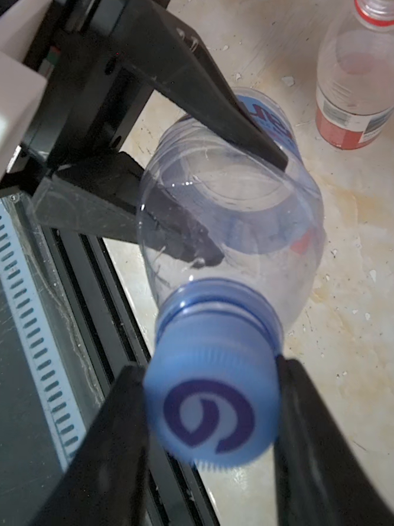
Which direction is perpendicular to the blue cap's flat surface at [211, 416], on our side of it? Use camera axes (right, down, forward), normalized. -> (-0.10, 0.53, -0.84)
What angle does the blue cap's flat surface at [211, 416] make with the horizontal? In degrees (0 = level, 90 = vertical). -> 30 degrees
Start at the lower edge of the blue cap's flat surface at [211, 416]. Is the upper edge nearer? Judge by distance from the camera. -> yes
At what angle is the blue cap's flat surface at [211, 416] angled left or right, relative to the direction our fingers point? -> 4 degrees left
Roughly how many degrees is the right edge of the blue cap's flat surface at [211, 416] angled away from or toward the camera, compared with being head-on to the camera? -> 6 degrees toward
